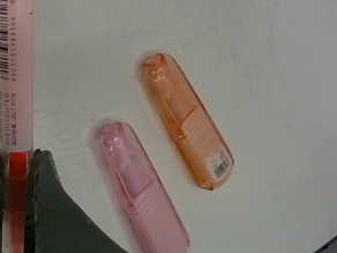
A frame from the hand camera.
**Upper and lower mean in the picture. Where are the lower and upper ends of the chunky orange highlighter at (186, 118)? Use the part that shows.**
(222, 185) and (151, 55)

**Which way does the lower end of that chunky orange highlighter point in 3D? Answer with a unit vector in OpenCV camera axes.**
x=0.43, y=0.80, z=0.41

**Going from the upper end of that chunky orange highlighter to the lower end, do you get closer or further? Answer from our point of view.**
further

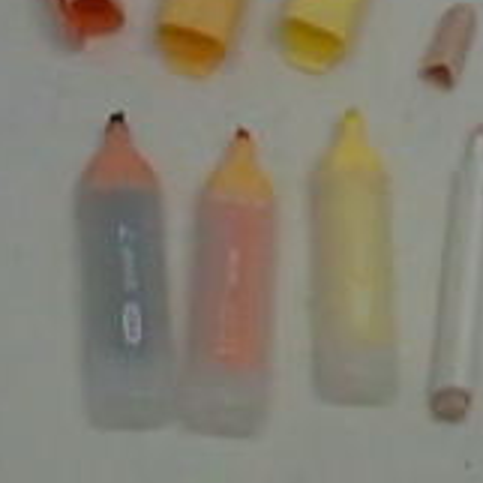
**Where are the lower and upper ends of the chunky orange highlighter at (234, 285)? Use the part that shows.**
(225, 434) and (245, 130)

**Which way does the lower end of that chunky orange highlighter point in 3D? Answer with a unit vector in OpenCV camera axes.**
x=-0.07, y=0.87, z=-0.48

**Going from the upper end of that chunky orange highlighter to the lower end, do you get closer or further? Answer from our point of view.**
closer

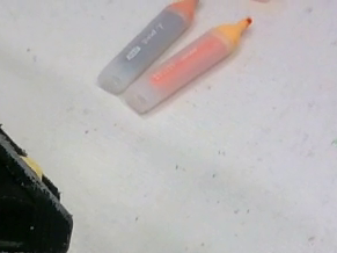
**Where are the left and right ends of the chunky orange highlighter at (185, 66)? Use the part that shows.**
(128, 104) and (252, 21)

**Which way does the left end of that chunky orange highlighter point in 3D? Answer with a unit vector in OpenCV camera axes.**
x=-0.76, y=0.49, z=-0.42

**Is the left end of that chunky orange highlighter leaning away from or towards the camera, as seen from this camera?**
towards

